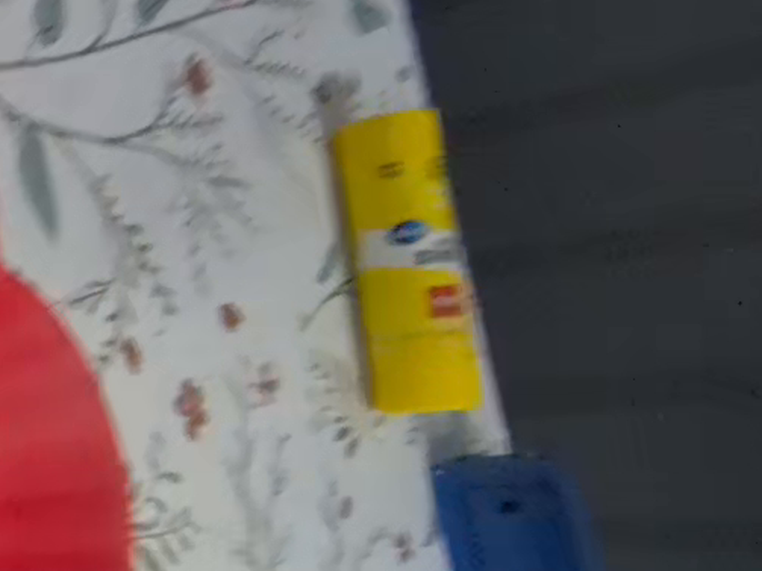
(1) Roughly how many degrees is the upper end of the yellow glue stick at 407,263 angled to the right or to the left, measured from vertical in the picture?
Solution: 11 degrees to the left
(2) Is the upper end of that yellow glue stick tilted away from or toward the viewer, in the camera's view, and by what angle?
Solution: 5 degrees away from the viewer
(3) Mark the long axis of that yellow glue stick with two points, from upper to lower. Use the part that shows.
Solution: 380,116 and 435,412
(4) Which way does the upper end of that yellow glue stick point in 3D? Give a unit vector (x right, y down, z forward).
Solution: x=-0.16, y=-0.99, z=0.07
